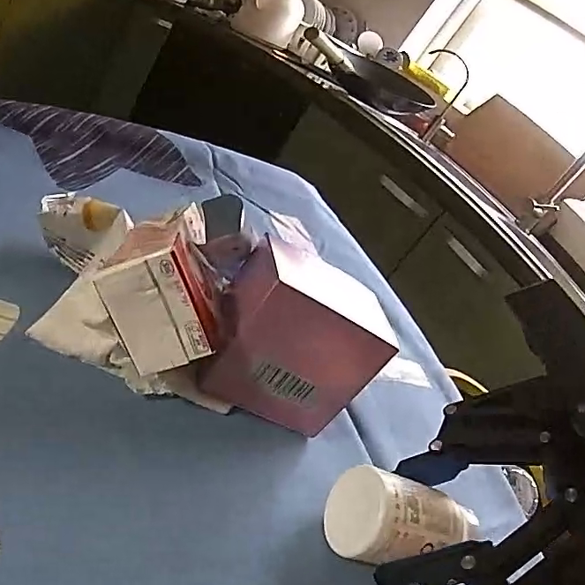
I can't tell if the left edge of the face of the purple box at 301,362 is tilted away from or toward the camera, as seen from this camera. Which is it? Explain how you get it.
Normal (right, down, forward): x=0.13, y=0.51, z=-0.85
Result: Toward the camera
